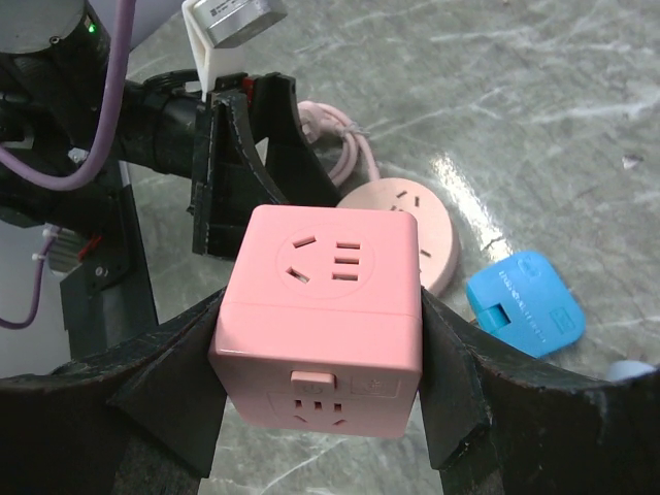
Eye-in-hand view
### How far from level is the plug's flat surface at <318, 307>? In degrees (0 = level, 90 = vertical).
31 degrees.

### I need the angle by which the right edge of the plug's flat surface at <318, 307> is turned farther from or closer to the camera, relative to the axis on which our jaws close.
2 degrees closer to the camera.

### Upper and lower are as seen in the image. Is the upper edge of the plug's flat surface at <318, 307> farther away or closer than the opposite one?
Farther away.

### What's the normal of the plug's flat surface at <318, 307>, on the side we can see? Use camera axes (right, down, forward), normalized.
[-0.05, -0.65, -0.76]

